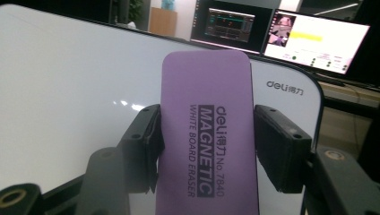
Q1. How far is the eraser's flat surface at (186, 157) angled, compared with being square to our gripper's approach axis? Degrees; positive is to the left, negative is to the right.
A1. -5

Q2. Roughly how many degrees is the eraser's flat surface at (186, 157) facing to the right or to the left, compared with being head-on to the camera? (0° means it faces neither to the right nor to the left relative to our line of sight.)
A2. Right by 4°.

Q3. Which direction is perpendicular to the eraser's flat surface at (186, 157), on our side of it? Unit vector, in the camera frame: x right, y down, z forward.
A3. [0.09, -0.11, -0.99]

